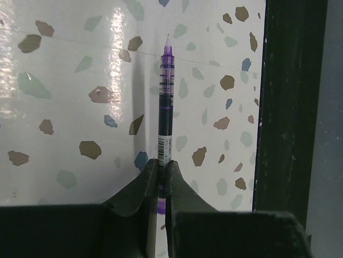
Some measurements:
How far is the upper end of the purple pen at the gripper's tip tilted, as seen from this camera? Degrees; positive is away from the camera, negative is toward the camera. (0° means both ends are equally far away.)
-5

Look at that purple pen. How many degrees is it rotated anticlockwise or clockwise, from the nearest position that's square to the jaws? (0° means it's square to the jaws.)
clockwise by 3 degrees

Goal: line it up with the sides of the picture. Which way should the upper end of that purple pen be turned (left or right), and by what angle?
turn it left by 3 degrees

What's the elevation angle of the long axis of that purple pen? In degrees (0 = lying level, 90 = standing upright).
1 degree

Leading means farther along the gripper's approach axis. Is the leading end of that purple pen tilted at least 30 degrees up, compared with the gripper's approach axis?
yes

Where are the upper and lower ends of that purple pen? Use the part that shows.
x=169, y=34 and x=160, y=214

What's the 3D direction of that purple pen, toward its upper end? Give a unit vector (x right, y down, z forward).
x=0.05, y=-1.00, z=-0.08

